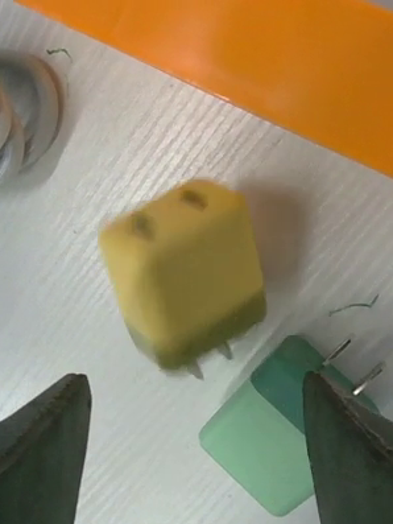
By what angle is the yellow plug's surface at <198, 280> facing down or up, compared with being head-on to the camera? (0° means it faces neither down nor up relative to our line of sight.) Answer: 19 deg down
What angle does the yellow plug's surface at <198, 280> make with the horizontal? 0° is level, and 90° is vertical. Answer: 47 deg
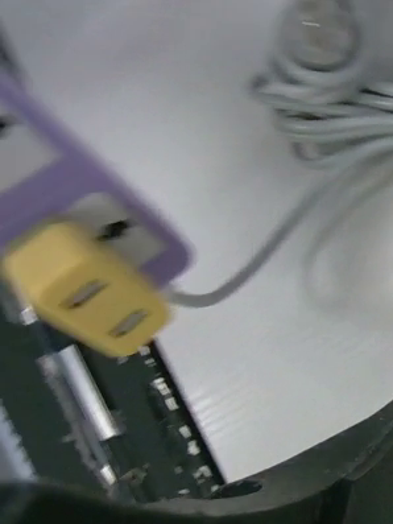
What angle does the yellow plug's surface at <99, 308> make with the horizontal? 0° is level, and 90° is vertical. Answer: 62 deg
